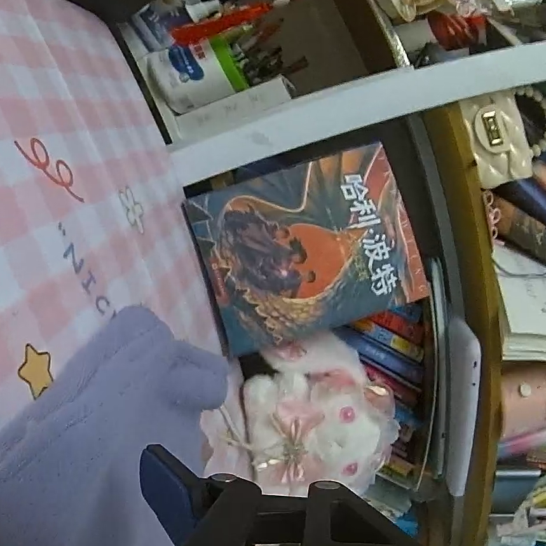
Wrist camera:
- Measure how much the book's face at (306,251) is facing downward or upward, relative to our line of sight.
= 5° up
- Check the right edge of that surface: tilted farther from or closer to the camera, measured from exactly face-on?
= farther
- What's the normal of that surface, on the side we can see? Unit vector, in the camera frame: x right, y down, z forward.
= [0.11, -0.04, -0.99]
